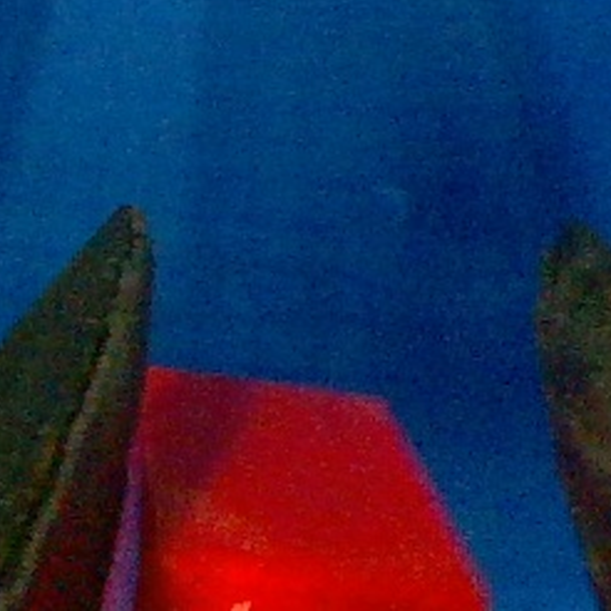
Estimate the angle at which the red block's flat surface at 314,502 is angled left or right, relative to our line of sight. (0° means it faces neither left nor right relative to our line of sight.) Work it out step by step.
Normal (right, down, forward): [0.03, -0.80, -0.60]
Result: right by 3 deg
